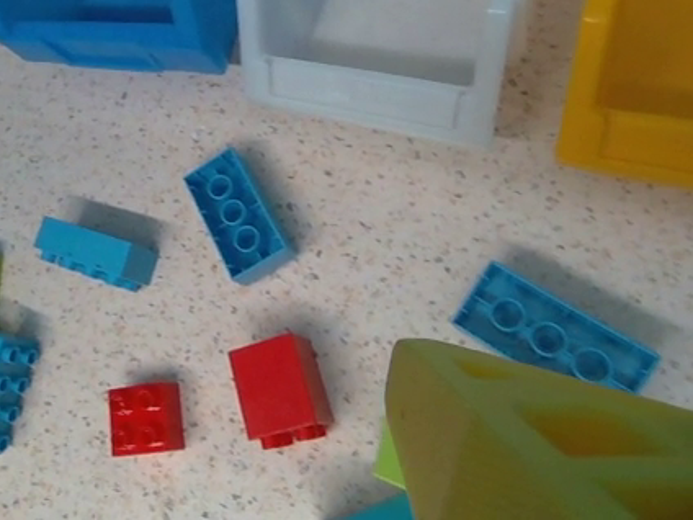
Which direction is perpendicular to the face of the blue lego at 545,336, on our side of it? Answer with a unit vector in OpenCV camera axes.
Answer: (-0.24, -0.17, -0.96)
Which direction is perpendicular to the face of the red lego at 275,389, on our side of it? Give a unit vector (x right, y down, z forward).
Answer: (-0.22, -0.19, -0.96)
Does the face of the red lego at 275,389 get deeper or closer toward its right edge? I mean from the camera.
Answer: Closer
